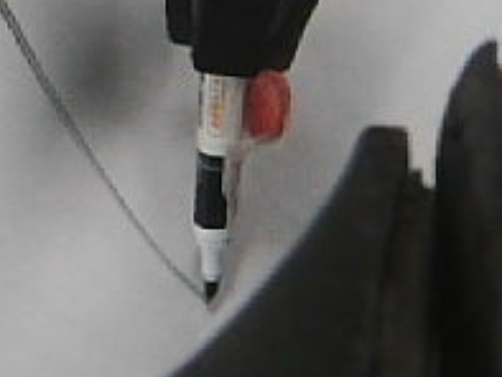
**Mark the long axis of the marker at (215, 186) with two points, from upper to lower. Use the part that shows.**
(224, 75) and (204, 301)

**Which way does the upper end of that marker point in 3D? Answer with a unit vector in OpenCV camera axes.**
(0.06, -0.71, -0.71)

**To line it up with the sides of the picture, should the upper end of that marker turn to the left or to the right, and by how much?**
Turn it left by 5°

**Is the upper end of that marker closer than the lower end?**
Yes

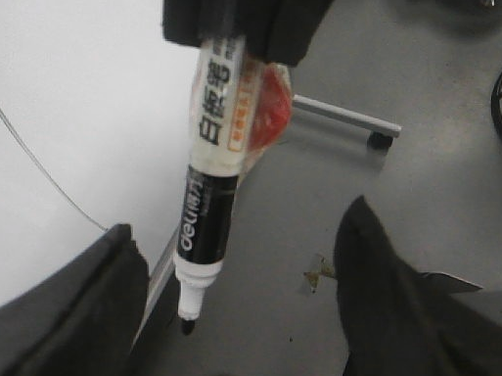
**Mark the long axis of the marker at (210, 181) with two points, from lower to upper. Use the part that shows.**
(187, 334) and (232, 35)

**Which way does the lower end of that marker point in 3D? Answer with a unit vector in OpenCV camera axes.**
(-0.17, 0.89, 0.43)

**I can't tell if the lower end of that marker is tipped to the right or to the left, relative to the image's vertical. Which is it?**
Left

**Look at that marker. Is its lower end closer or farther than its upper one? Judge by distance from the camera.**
Farther

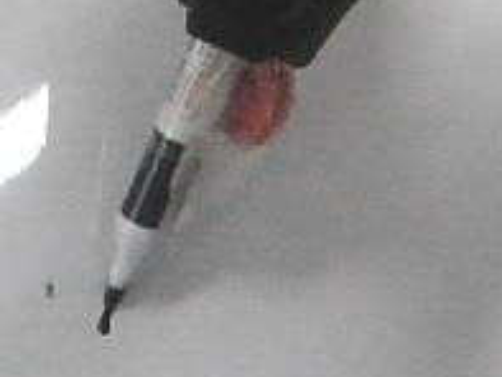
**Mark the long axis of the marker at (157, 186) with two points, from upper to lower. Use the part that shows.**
(217, 48) and (93, 332)

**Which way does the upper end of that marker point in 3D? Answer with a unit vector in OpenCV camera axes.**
(0.32, -0.79, -0.53)

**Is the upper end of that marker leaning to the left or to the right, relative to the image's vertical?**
Right

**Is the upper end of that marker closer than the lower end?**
Yes

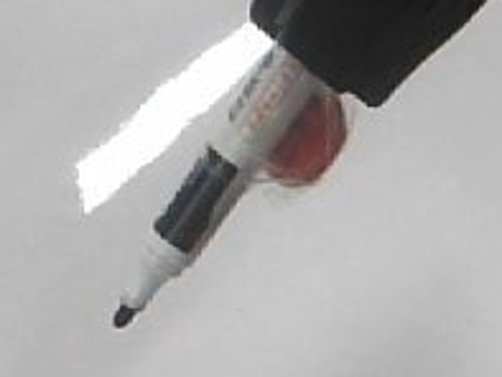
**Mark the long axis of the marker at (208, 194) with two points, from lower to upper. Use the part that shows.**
(118, 327) and (298, 61)

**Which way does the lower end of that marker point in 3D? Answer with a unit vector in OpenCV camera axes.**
(-0.54, 0.78, 0.32)

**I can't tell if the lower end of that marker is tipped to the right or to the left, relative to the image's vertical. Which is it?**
Left

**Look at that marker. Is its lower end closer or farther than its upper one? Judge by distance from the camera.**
Farther

